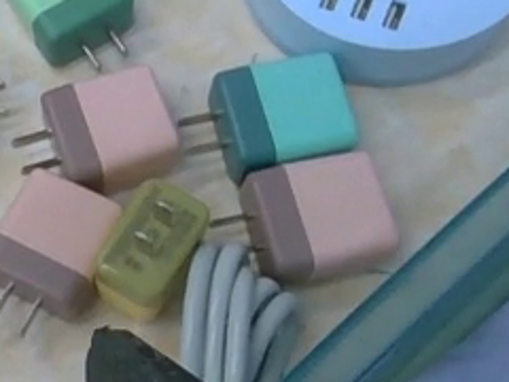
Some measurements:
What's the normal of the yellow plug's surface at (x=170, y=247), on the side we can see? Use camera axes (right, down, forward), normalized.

x=0.17, y=-0.33, z=-0.93

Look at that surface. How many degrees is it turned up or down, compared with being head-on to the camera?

up by 16 degrees

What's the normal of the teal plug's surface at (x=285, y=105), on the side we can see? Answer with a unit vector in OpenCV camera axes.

x=0.14, y=-0.34, z=-0.93

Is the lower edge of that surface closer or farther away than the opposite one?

closer

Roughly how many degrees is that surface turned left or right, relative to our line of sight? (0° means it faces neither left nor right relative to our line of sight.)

right by 10 degrees

